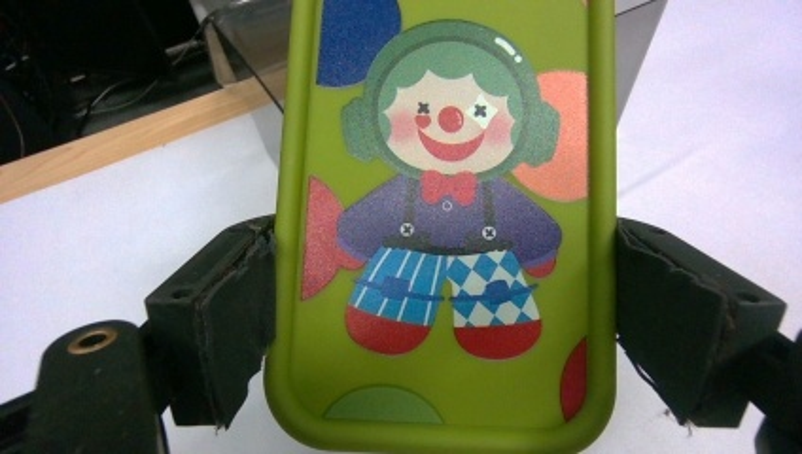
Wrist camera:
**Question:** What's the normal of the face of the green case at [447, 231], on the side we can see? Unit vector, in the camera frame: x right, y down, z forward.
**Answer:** x=-0.02, y=-0.09, z=-1.00

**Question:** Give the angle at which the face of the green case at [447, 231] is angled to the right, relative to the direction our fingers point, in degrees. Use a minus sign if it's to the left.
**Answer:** -1

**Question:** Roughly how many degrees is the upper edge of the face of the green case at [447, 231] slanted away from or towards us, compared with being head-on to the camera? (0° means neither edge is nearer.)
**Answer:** Away from us by 4°.

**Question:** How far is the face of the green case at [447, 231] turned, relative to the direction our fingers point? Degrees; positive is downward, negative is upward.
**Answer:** -23

